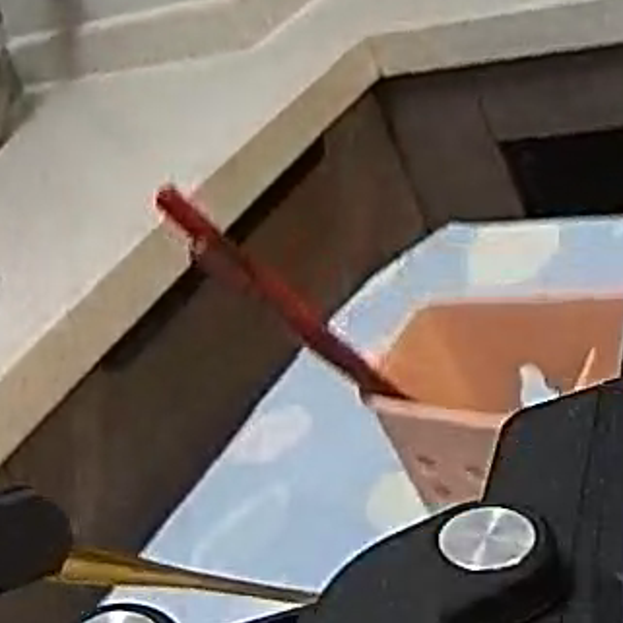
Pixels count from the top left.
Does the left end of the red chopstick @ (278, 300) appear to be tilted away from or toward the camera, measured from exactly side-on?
toward

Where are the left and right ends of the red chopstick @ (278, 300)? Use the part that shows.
(159, 190) and (402, 404)

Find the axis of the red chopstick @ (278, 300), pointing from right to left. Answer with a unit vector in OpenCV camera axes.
(-0.70, -0.60, -0.38)

